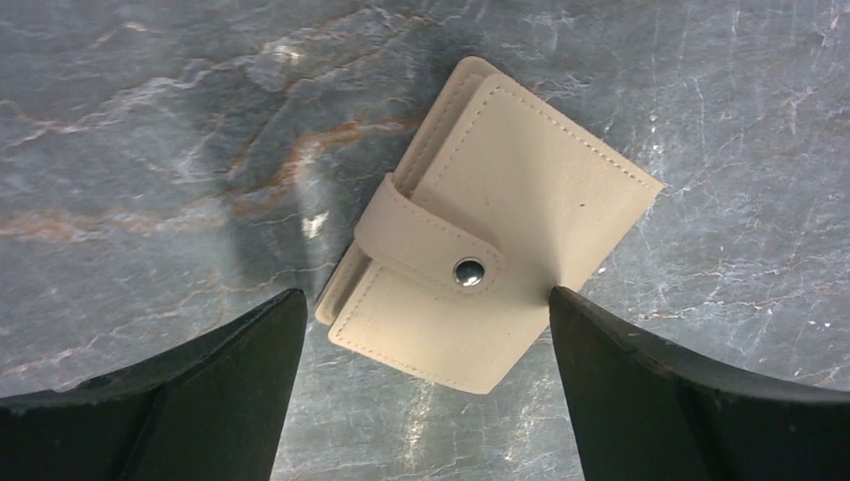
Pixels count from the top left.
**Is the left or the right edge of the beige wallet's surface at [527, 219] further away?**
right

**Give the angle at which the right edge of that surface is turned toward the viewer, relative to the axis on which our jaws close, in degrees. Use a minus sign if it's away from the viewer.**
-9

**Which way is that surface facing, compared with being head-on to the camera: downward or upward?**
down

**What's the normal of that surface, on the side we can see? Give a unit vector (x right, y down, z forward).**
[0.14, 0.43, -0.89]

